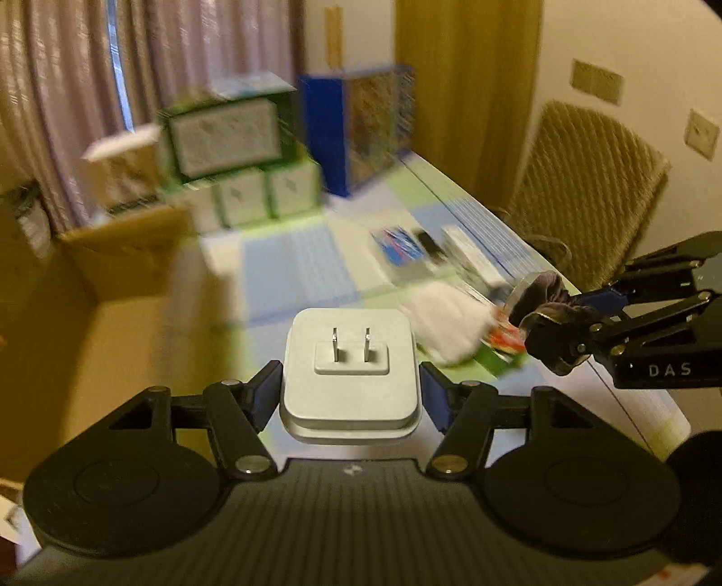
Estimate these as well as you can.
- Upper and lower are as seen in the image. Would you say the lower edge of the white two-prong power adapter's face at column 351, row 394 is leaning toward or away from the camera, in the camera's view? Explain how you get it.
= Normal (right, down, forward): [0.04, -0.71, -0.70]
Result: toward
